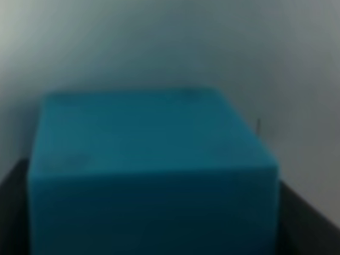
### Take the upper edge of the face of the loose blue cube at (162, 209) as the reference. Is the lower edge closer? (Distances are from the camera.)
No

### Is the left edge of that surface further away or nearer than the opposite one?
Nearer

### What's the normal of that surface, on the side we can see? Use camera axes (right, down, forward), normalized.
[0.20, 0.31, -0.93]

